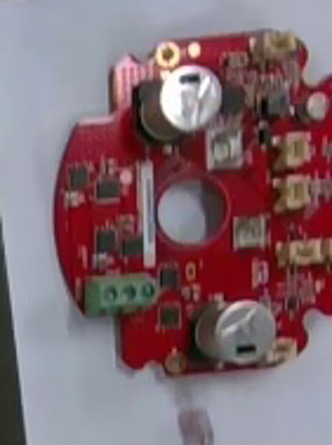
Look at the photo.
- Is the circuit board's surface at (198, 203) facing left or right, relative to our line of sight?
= right
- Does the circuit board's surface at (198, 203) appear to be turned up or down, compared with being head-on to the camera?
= up
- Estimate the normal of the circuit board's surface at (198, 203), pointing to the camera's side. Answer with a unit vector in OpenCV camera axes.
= [0.47, -0.13, -0.88]
